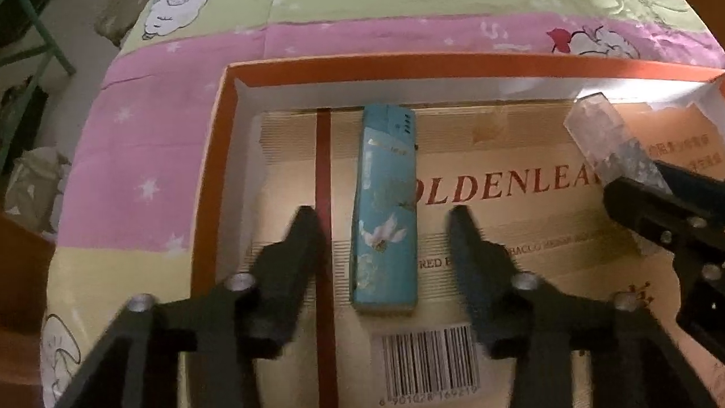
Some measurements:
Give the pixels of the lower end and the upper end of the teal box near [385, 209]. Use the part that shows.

[380, 312] and [389, 104]

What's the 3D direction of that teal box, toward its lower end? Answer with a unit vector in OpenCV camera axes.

[-0.07, 0.91, -0.40]

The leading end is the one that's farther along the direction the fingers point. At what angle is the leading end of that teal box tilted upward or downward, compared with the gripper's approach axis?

up by 38°

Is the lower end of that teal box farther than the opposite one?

no

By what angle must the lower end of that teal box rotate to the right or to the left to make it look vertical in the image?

turn it right by 2°

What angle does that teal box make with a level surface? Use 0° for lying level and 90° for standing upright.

1°

